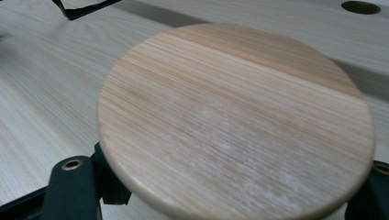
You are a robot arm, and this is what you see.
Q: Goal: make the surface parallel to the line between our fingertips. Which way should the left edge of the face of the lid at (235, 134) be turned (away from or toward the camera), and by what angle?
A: turn it toward the camera by 1 degree
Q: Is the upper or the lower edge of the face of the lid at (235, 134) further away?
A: upper
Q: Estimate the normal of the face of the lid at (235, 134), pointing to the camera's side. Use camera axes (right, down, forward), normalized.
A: x=0.00, y=-0.61, z=-0.79
